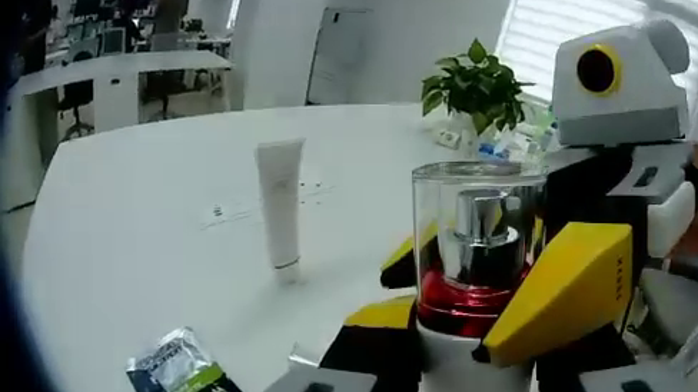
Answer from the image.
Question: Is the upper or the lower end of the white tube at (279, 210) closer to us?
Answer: upper

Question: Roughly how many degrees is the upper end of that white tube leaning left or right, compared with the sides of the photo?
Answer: 2 degrees left

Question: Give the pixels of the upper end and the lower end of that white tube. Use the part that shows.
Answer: (280, 138) and (286, 282)

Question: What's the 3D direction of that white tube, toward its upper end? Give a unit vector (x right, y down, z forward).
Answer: (0.08, -0.91, -0.42)

